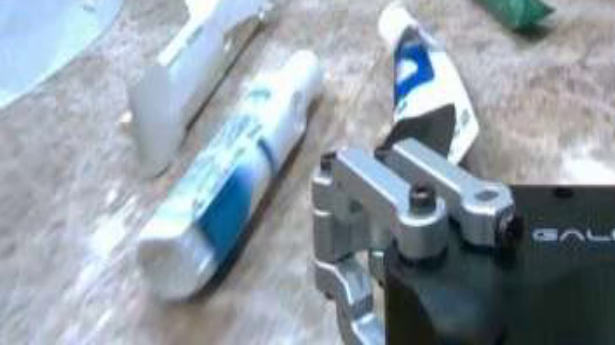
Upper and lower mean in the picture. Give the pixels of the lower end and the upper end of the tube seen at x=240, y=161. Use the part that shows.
x=153, y=291 and x=313, y=53

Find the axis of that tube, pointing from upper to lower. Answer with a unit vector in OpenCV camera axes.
x=-0.40, y=0.62, z=-0.67

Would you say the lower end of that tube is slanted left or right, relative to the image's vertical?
Left.

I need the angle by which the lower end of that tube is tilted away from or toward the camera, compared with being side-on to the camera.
Toward the camera by 41 degrees.

